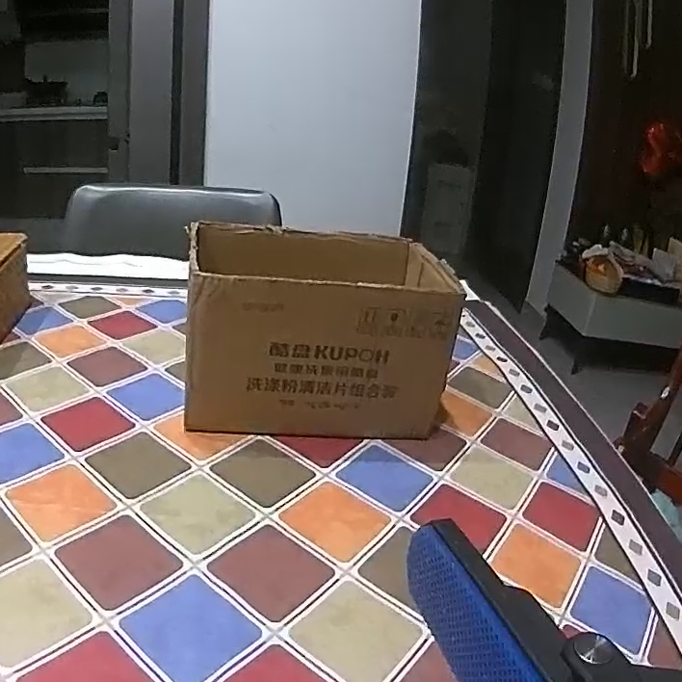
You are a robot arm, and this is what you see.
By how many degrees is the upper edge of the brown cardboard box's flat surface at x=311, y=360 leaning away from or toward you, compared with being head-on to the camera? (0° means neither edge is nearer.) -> 30 deg toward me
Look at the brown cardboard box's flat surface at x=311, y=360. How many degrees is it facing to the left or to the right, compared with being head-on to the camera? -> 9 deg to the right
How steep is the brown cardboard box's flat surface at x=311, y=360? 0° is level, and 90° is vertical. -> 88 deg
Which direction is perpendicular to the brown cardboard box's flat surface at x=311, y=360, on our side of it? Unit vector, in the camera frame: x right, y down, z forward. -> x=0.18, y=0.47, z=-0.87
